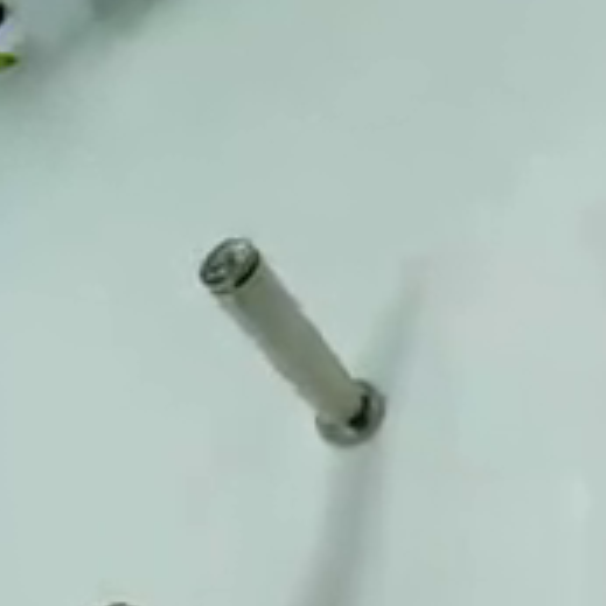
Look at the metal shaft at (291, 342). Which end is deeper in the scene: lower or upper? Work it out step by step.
Ends: lower (369, 436); upper (215, 247)
Axis, upper to lower (right, down, forward): x=0.46, y=0.60, z=0.66
Result: lower
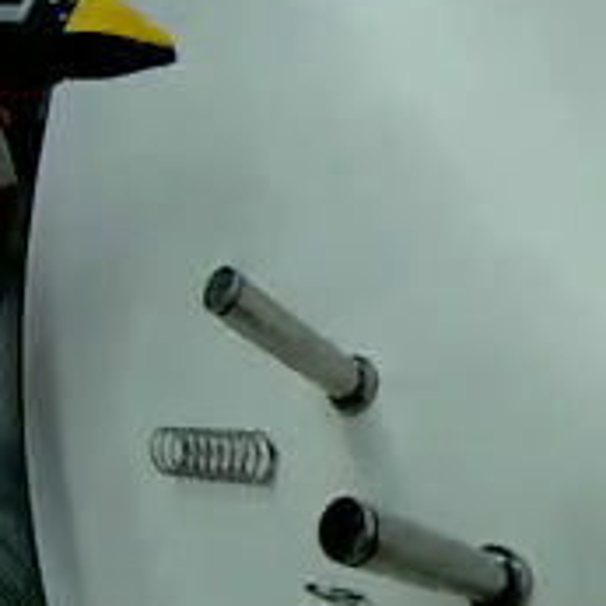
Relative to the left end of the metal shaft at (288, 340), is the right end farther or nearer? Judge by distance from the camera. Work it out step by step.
Ends: right (373, 398); left (207, 279)
Axis, left to right (right, down, forward): x=0.61, y=0.45, z=0.65
Result: farther
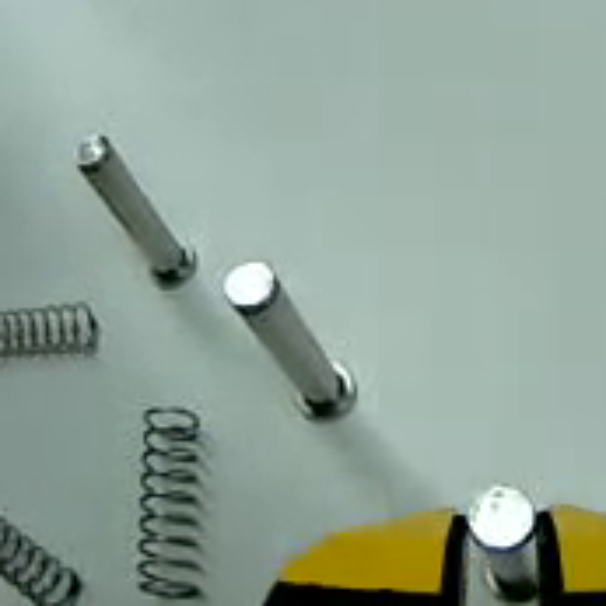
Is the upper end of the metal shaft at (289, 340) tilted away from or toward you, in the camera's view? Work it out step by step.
Ends: upper (236, 267); lower (344, 412)
Axis, lower to upper (right, down, forward): x=-0.32, y=-0.50, z=-0.81
Result: toward
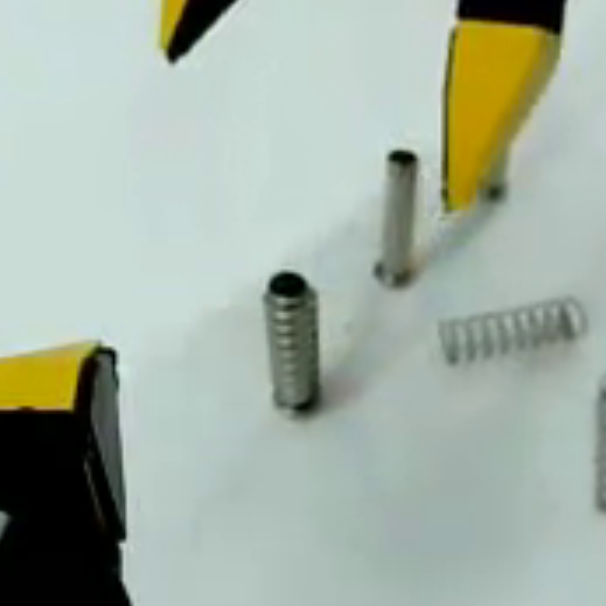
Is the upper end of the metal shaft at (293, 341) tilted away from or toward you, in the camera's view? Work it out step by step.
Ends: upper (290, 271); lower (297, 411)
Axis, lower to upper (right, down, forward): x=0.00, y=-0.69, z=-0.72
Result: toward
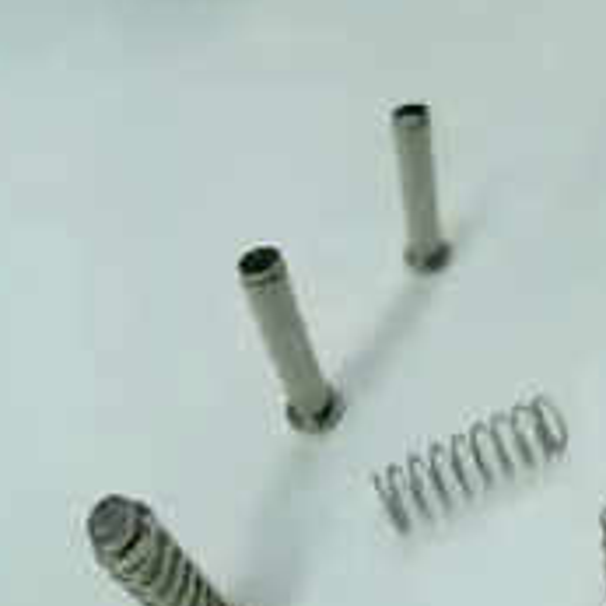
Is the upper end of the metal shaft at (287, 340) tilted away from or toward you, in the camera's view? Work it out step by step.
Ends: upper (254, 250); lower (323, 429)
Axis, lower to upper (right, down, forward): x=-0.25, y=-0.71, z=-0.66
Result: toward
